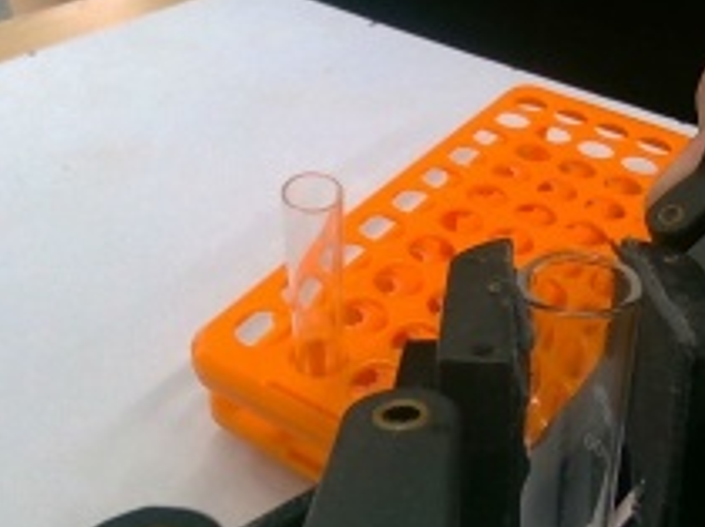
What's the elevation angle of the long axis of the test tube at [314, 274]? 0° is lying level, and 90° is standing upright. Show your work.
Ends: lower [318, 374]; upper [311, 172]
Axis, upper to lower (right, down, forward): [-0.02, 0.71, 0.71]
Up: [-0.01, -0.77, -0.63]
Result: 84 degrees
